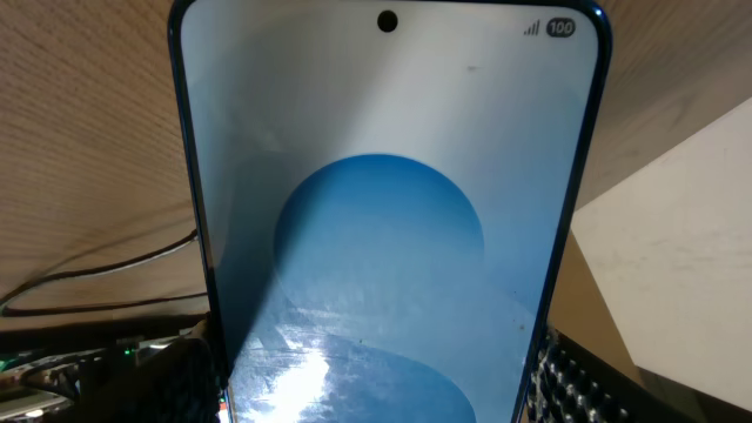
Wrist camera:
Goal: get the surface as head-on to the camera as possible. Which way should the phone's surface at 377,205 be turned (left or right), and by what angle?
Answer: Turn it right by 3°.
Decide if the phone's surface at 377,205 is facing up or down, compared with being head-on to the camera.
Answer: Down.
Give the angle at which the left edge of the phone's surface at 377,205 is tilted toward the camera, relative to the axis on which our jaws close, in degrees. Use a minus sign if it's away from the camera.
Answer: -2
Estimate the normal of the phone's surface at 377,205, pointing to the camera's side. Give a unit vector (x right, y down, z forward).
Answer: x=-0.04, y=0.43, z=-0.90
